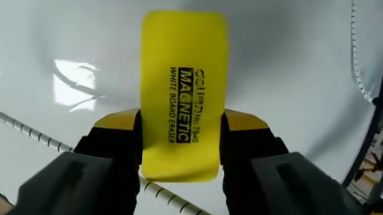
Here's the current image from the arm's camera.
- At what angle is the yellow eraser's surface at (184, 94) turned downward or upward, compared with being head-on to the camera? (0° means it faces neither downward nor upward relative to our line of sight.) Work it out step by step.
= Normal (right, down, forward): (0.09, 0.29, -0.95)
Result: 13° down.
